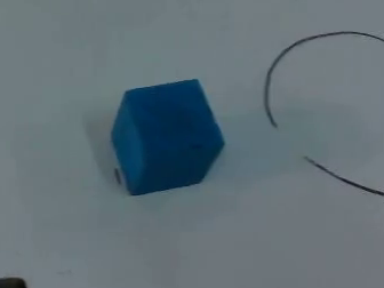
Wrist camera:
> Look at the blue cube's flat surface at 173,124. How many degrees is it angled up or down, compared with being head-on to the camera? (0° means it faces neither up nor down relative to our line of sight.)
up by 32°
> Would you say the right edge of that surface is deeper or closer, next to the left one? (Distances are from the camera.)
deeper
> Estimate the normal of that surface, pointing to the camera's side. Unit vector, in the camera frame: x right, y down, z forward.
x=0.24, y=-0.50, z=-0.83
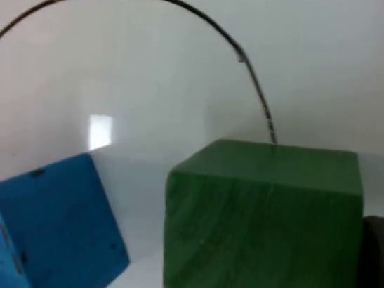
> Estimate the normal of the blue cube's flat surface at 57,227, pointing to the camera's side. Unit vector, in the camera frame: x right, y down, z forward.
x=0.86, y=-0.31, z=-0.40
